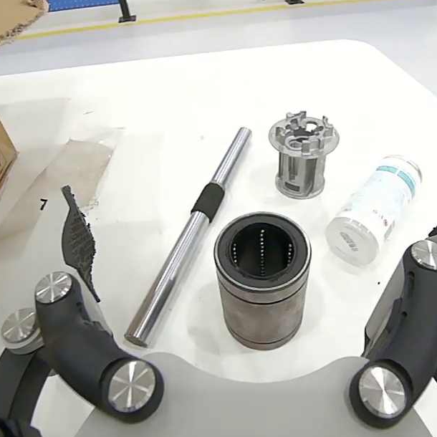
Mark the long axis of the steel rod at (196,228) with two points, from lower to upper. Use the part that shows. (135,345) and (247,128)
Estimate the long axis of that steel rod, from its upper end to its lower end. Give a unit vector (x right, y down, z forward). [-0.35, 0.75, -0.56]
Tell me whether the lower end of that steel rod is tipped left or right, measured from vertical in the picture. left
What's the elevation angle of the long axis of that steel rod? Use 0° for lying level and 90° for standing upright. 2 degrees
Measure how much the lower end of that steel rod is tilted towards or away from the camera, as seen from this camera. 35 degrees towards the camera
